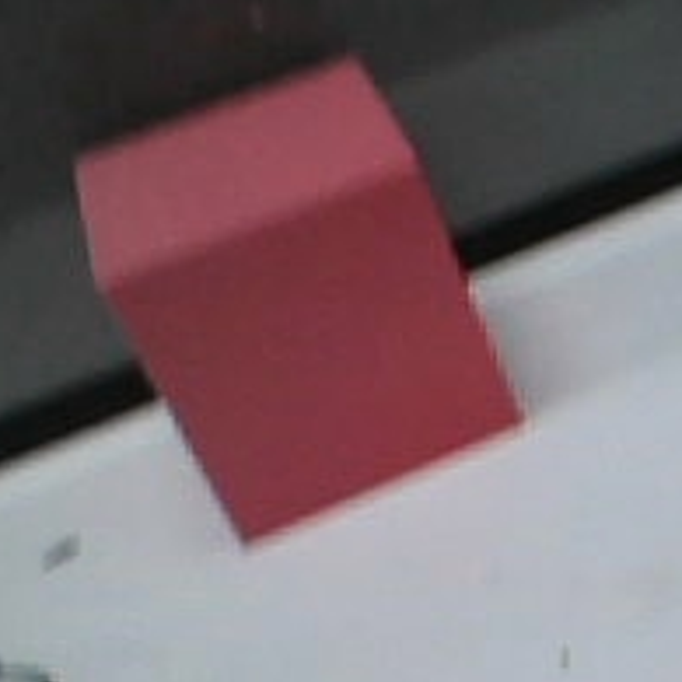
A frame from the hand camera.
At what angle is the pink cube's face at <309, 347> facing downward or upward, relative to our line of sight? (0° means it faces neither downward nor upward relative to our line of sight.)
25 deg down
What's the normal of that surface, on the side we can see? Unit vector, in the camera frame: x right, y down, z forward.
x=0.16, y=0.42, z=-0.89
